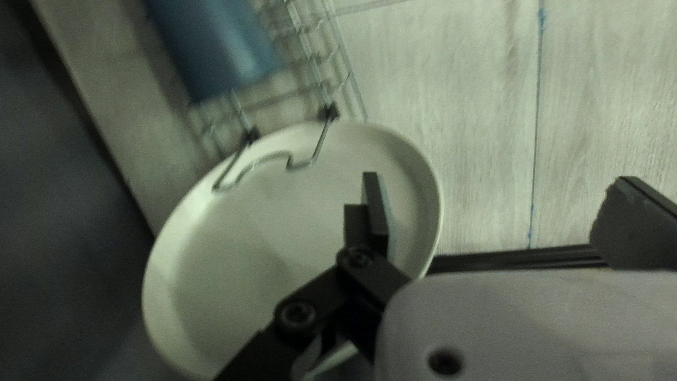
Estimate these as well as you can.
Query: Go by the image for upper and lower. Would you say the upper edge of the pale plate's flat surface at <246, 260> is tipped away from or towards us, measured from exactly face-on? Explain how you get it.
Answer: Normal (right, down, forward): (-0.24, -0.67, -0.70)
Result: Away.
